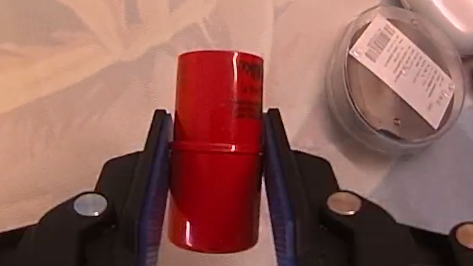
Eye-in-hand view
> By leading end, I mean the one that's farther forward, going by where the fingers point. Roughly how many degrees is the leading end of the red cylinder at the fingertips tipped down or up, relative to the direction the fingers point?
62° up
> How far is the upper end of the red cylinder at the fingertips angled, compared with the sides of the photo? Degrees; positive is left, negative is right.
-4
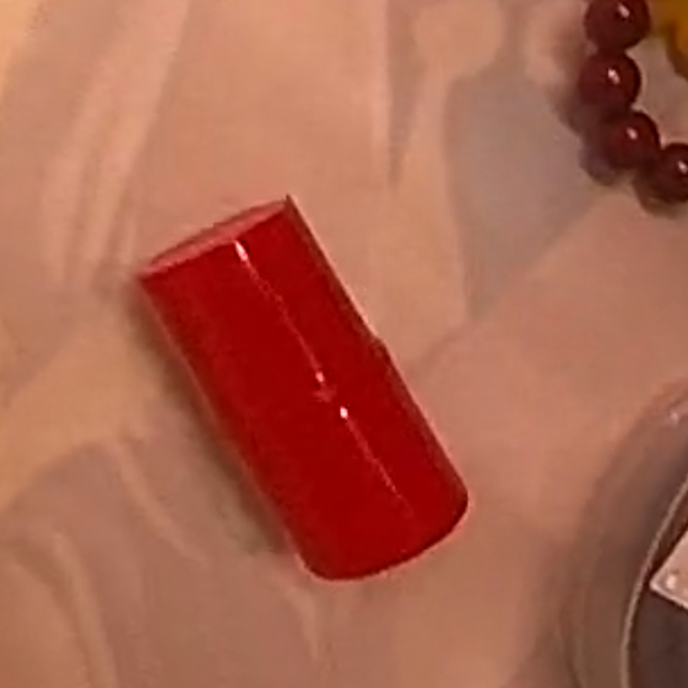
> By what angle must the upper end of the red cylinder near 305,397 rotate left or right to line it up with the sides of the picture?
Turn it 29° right
